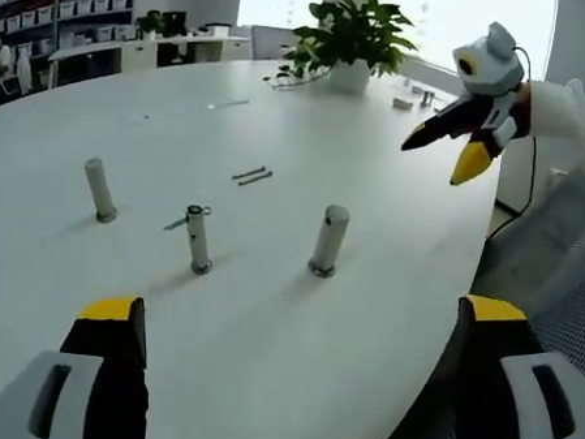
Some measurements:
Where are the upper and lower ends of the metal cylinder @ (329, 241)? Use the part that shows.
(340, 206) and (318, 276)
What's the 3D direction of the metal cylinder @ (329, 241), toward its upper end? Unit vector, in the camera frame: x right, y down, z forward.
[0.15, -0.77, -0.63]
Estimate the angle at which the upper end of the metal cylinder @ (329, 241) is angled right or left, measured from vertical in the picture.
Right by 18 degrees.
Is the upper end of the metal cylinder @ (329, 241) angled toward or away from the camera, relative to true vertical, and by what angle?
0 degrees.
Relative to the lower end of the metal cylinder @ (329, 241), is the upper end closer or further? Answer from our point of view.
Closer.
